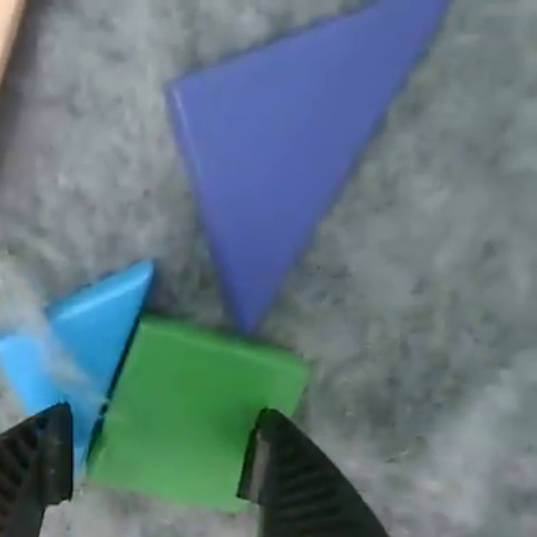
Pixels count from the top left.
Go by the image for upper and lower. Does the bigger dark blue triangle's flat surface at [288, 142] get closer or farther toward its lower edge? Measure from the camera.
Farther
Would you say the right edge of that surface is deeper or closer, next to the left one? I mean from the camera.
Deeper
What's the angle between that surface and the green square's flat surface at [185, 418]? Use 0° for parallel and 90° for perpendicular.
3°
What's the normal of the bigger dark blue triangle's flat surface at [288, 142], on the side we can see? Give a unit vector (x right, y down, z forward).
(0.27, 0.32, -0.91)
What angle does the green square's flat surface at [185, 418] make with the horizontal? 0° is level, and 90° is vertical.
2°
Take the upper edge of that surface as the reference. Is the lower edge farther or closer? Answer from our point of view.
Farther
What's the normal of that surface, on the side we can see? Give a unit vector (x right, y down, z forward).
(0.22, 0.34, -0.91)
